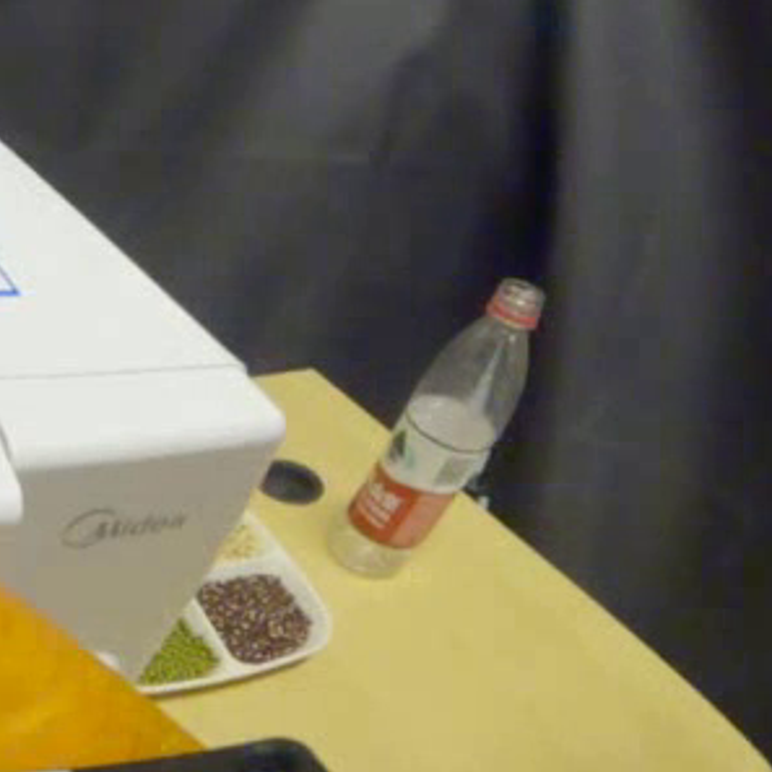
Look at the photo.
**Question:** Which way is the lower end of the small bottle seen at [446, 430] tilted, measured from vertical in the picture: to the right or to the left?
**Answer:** left

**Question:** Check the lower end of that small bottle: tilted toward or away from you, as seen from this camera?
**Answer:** away

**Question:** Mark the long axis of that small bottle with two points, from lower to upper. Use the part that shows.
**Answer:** [350, 569] and [525, 282]

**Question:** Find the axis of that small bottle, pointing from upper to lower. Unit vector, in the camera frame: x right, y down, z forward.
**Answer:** (-0.40, 0.84, 0.37)

